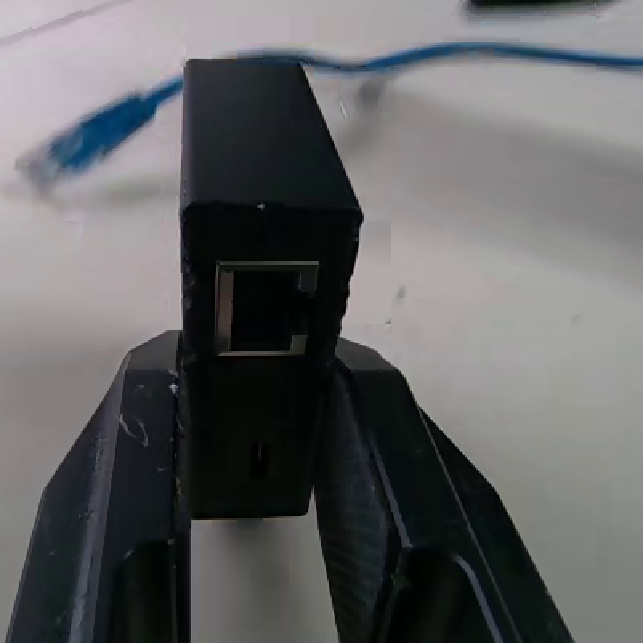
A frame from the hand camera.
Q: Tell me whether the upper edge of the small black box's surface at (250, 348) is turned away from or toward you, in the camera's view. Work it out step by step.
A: Normal (right, down, forward): x=0.17, y=0.50, z=-0.85
Result: toward
